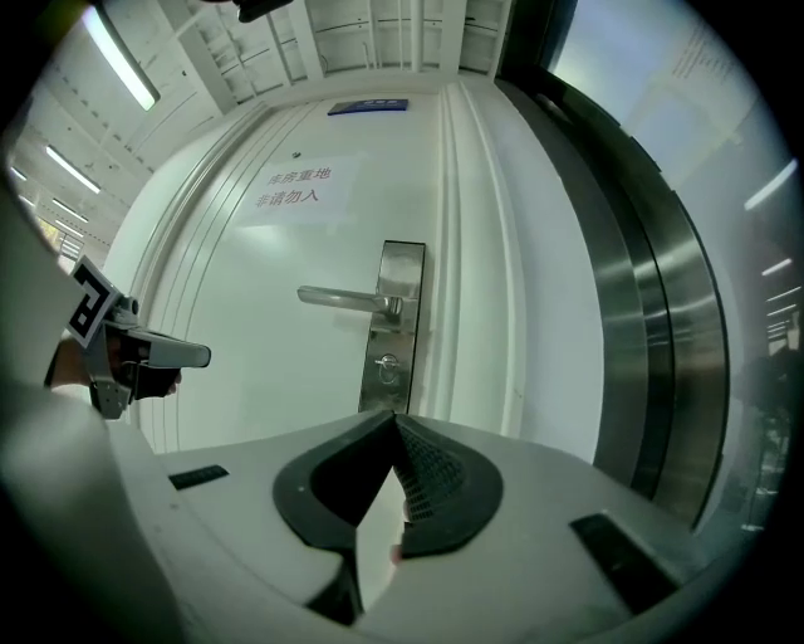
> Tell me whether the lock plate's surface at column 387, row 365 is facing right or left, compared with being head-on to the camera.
Left.
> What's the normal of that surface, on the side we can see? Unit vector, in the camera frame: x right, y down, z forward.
[-0.08, -0.24, -0.97]
